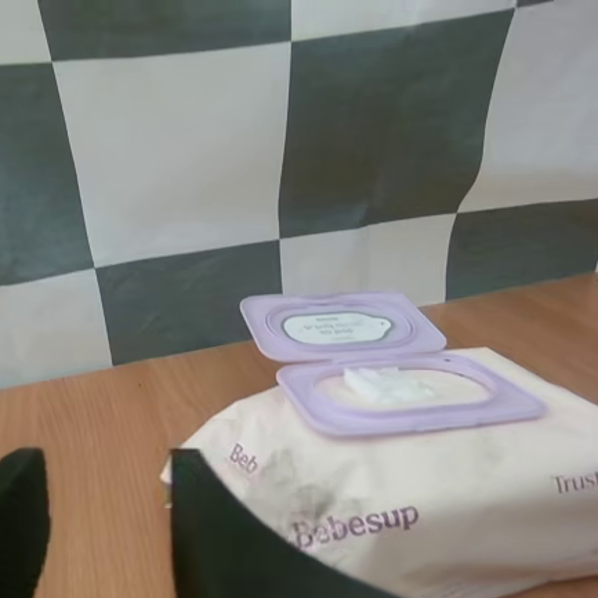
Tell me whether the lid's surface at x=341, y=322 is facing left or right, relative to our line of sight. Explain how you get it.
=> Normal (right, down, forward): x=0.14, y=-0.87, z=-0.47
Result: Right
